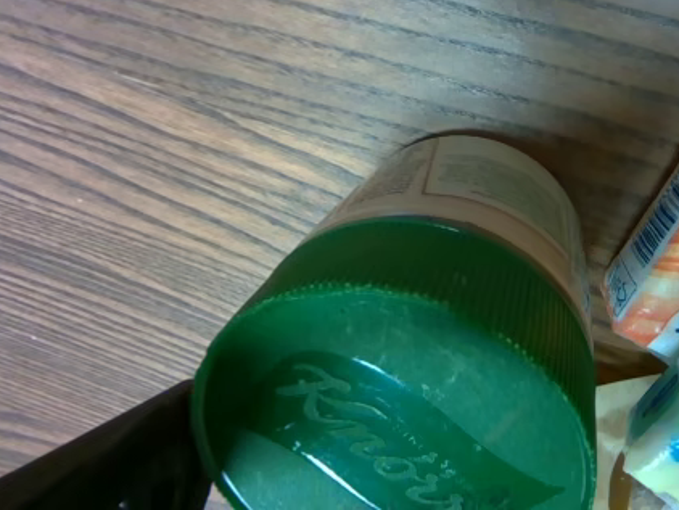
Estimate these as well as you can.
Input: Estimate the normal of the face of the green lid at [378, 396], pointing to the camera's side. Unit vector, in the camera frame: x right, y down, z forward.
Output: (-0.36, 0.47, -0.81)
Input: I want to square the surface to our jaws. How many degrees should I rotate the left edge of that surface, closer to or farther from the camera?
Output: Turn it 8 degrees closer to the camera.
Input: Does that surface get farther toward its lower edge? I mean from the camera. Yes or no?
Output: Yes.
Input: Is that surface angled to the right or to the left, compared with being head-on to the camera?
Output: To the left.
